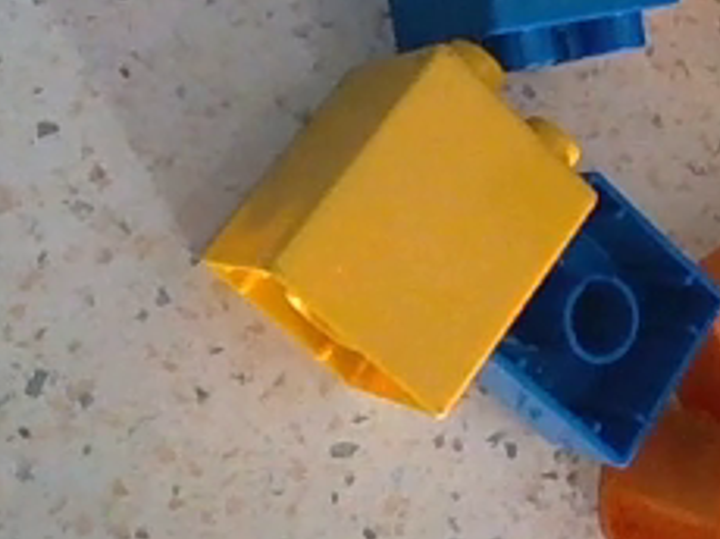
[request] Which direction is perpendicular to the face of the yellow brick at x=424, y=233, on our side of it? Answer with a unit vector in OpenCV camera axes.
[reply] (0.36, 0.04, -0.93)
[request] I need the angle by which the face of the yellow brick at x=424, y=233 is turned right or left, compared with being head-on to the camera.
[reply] 24° right
